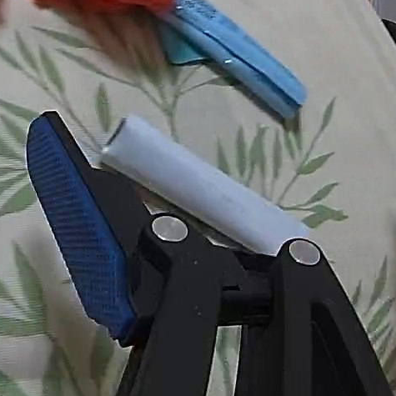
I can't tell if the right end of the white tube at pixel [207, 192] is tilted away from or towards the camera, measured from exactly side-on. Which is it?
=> away from the camera
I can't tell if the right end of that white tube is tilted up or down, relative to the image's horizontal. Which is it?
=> down
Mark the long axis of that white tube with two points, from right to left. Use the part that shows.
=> [299, 249] and [111, 135]
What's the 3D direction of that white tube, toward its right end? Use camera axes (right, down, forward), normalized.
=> x=0.78, y=0.47, z=0.41
